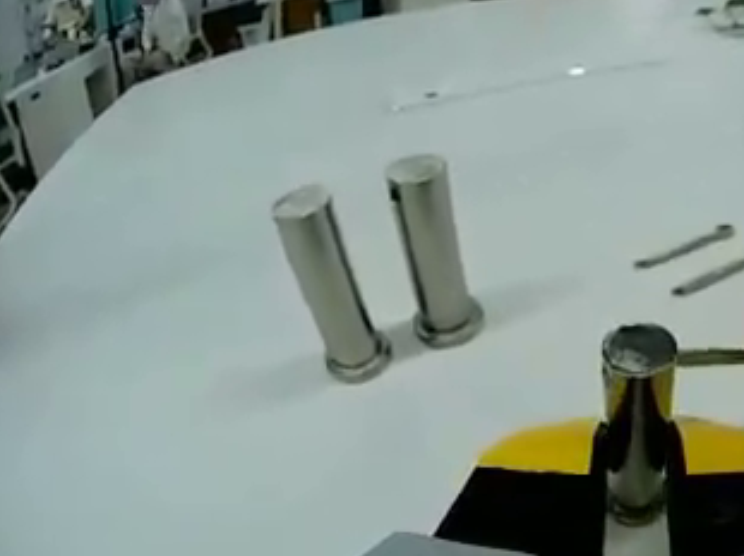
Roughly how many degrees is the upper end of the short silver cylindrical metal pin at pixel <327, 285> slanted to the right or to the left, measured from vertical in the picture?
23° to the left
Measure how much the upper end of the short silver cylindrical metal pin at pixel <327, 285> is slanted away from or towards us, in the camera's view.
34° towards us
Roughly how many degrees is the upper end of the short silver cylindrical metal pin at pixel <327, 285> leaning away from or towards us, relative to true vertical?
1° away from us
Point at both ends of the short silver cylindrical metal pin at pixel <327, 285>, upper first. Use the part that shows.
<292, 190> and <370, 376>
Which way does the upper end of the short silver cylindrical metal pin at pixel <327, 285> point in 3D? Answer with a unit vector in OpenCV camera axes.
x=-0.28, y=-0.78, z=-0.55
